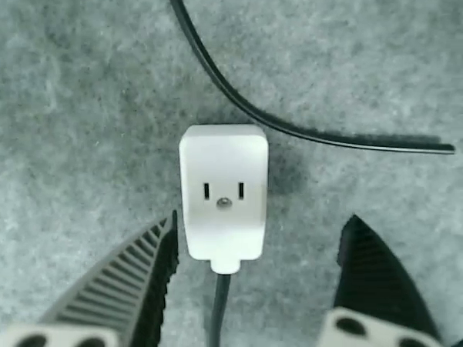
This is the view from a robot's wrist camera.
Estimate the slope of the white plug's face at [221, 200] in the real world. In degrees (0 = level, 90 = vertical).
1 degree

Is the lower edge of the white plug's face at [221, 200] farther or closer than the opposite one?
Farther

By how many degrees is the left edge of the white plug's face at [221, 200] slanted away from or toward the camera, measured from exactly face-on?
2 degrees away

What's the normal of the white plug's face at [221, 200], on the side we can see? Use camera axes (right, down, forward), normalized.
[0.00, 0.38, -0.93]

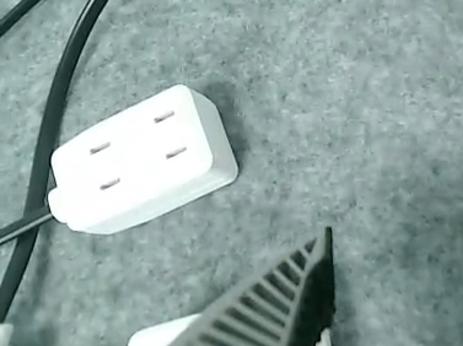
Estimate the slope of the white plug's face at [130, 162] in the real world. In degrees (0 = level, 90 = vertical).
5 degrees

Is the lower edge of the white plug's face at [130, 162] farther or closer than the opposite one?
Closer

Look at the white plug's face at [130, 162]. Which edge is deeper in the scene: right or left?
Left

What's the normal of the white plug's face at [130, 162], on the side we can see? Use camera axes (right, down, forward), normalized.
[-0.44, -0.13, -0.89]

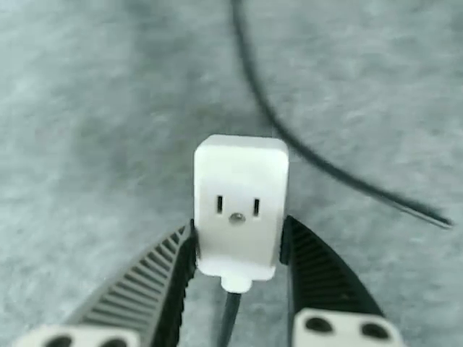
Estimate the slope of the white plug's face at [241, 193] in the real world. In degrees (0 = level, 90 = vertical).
4 degrees

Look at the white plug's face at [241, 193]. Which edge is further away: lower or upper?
Lower

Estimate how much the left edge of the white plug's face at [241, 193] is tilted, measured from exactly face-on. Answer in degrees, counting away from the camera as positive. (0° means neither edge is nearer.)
8

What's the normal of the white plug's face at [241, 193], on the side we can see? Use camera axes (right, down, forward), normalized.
[-0.17, 0.29, -0.94]

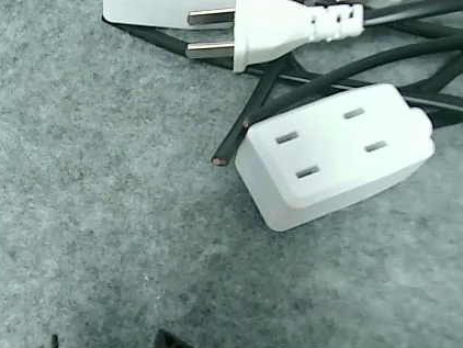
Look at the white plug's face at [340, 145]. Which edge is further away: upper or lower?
Upper

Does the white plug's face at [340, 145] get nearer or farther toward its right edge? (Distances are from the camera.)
Farther

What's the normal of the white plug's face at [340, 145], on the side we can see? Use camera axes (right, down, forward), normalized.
[0.18, -0.48, -0.86]

